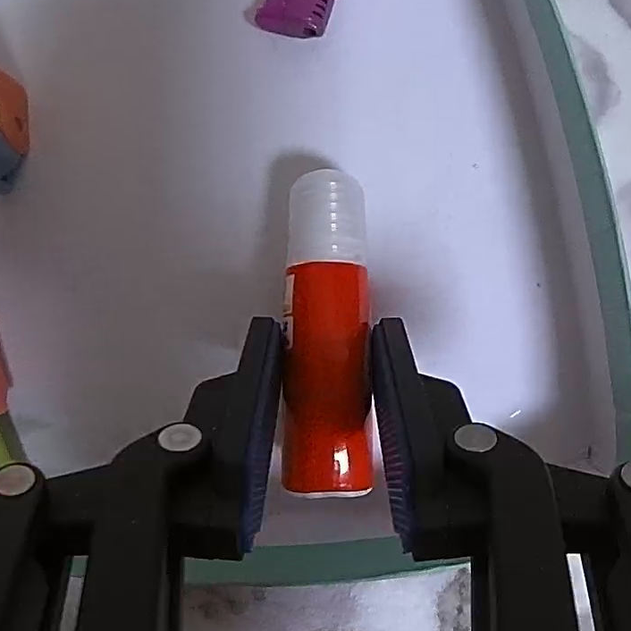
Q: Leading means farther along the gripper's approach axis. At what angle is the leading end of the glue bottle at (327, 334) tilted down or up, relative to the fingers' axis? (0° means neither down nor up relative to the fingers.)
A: 54° up
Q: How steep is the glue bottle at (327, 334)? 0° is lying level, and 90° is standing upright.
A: 8°
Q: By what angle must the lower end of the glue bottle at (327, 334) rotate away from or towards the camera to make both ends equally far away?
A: turn it 7° away from the camera
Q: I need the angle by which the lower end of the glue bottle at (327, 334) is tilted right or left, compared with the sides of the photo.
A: 2° right
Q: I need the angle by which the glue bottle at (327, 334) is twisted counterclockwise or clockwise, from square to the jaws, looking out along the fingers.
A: 2° counterclockwise
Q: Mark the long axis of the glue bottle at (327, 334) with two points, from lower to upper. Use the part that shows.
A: (331, 497) and (322, 169)
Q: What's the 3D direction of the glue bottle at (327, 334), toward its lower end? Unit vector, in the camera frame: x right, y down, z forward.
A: [0.02, 0.99, -0.14]
